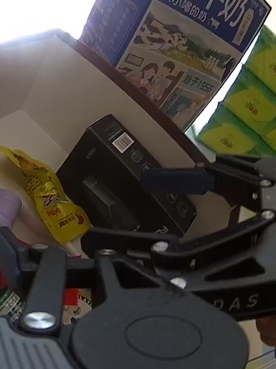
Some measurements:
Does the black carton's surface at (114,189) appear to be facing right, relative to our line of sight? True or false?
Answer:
false
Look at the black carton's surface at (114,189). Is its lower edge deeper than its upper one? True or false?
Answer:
true
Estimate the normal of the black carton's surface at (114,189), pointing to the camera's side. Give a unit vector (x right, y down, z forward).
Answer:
[-0.35, 0.45, -0.82]
